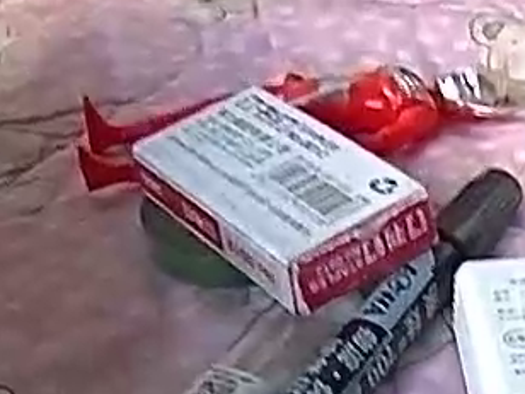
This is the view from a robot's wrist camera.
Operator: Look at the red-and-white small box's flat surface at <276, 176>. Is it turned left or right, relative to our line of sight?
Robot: left
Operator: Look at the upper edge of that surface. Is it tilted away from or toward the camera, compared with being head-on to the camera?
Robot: away
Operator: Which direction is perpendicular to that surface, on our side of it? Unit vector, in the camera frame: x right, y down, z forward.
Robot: (-0.17, -0.80, -0.57)
